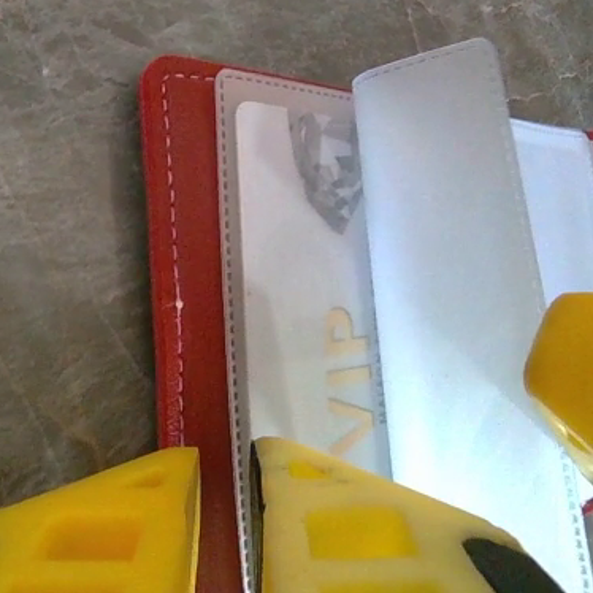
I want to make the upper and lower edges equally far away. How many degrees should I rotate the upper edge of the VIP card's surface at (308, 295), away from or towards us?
Turn it 4 degrees towards us
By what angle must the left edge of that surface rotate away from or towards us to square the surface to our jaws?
Turn it 36 degrees away from us
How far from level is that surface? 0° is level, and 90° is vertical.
0 degrees
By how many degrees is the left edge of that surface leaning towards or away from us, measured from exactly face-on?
42 degrees towards
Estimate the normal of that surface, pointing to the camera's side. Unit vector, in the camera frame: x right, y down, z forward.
(0.66, -0.05, -0.75)
